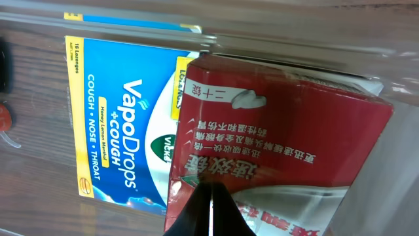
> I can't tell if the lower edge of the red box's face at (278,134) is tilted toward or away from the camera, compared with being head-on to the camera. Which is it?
Away
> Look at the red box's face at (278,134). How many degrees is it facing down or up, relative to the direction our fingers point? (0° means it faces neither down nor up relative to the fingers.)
7° up
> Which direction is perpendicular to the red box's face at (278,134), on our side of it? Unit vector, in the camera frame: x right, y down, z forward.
(-0.05, 0.31, -0.95)
